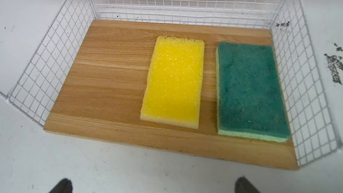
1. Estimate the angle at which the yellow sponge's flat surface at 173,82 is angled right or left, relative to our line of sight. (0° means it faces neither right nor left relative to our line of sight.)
2° right
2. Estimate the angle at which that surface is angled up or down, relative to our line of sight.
32° up
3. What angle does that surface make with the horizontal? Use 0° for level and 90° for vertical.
2°
